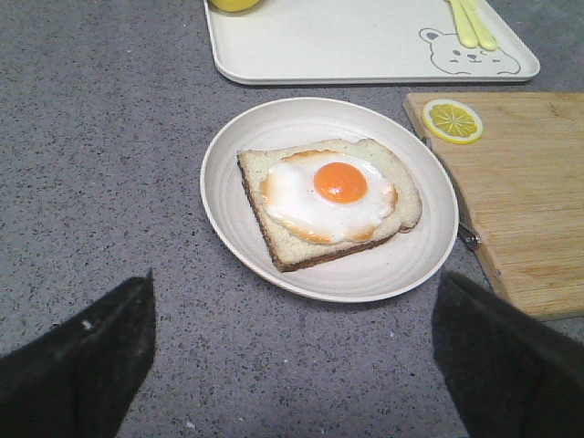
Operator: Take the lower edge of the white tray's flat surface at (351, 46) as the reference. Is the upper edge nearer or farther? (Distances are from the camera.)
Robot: Farther.
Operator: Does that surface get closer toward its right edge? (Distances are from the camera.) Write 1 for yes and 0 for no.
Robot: 0
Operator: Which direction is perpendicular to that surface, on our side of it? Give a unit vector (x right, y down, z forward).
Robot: (0.15, -0.58, -0.80)
